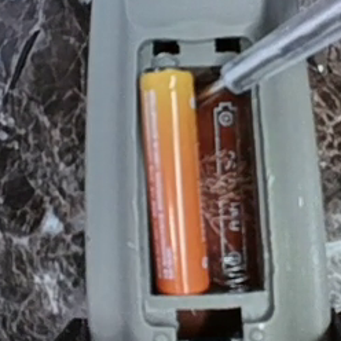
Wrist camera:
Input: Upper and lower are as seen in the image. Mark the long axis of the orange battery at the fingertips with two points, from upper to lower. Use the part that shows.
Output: [166, 69] and [185, 294]
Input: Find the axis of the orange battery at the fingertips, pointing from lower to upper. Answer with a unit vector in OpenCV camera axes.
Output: x=-0.08, y=-0.99, z=0.07
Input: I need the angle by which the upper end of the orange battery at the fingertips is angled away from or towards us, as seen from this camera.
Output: Away by 3°.
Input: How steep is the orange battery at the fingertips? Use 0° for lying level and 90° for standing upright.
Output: 5°.
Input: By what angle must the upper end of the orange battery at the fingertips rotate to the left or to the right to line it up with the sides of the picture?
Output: Turn it right by 5°.
